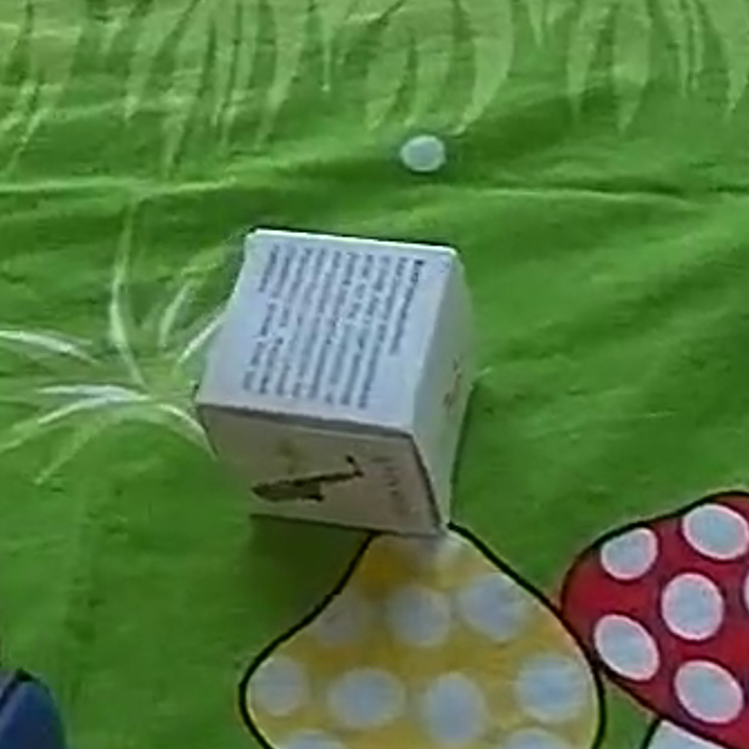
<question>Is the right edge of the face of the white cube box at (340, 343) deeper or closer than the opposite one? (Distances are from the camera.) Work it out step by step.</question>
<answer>Normal (right, down, forward): (-0.15, -0.53, -0.83)
Result: Closer</answer>
